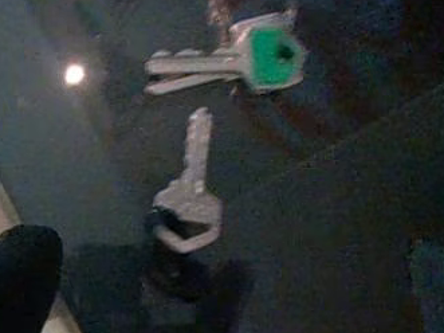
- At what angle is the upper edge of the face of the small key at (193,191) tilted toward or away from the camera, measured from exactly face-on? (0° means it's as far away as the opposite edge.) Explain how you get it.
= Normal (right, down, forward): x=0.29, y=-0.17, z=-0.94
Result: 7 deg away
